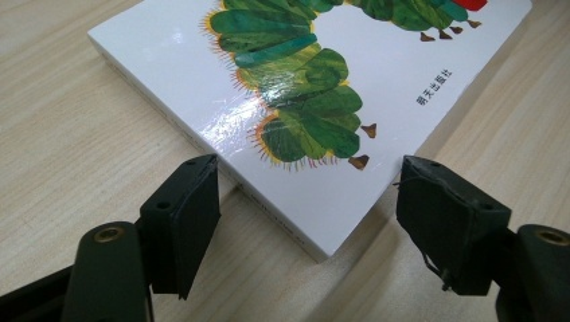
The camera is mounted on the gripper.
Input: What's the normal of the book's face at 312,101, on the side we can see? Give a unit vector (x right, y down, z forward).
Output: x=0.11, y=-0.40, z=-0.91
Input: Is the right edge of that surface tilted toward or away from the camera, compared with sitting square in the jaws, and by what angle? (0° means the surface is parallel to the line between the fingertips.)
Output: 6 degrees away
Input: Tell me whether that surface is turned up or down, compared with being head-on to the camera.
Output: up
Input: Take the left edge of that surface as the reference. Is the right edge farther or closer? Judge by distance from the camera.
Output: farther
